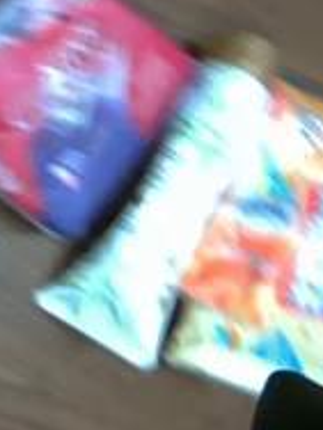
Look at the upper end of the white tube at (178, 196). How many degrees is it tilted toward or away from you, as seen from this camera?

16° away

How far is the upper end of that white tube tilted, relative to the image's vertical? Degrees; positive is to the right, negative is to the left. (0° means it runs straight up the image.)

28

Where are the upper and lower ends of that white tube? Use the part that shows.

(261, 39) and (99, 344)

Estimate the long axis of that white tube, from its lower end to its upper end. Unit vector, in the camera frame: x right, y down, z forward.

x=0.44, y=-0.86, z=0.24

